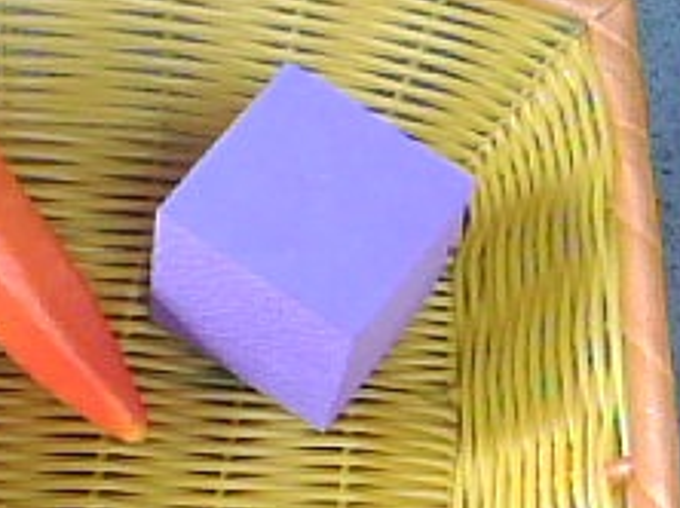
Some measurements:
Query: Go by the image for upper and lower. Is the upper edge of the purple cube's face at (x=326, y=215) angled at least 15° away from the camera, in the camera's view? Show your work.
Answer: Normal (right, down, forward): (0.16, -0.48, -0.86)
Result: Yes
